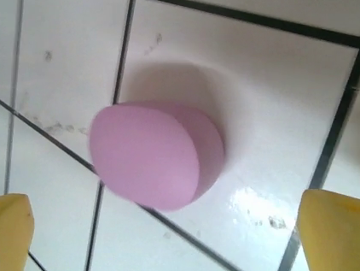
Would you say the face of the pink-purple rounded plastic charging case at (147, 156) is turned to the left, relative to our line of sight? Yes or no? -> Yes
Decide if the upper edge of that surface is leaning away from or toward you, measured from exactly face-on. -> Toward me
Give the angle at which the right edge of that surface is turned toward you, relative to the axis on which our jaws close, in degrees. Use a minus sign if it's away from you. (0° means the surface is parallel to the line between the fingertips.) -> 36
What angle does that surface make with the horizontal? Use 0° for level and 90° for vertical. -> 3°
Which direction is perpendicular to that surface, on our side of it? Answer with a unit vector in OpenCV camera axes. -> [-0.54, 0.22, -0.81]
